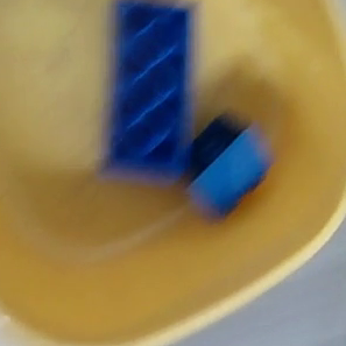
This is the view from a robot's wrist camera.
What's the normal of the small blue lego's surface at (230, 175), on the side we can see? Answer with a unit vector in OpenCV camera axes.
[0.24, 0.26, -0.93]

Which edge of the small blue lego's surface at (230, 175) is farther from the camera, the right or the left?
Right

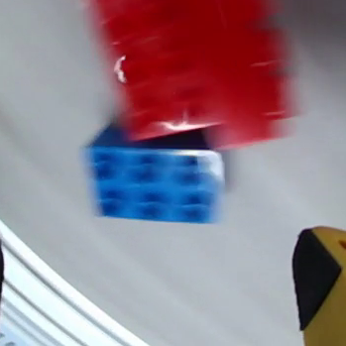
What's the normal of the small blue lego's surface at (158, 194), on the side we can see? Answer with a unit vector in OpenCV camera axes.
[-0.18, 0.47, -0.86]

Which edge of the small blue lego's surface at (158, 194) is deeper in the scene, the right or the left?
Left

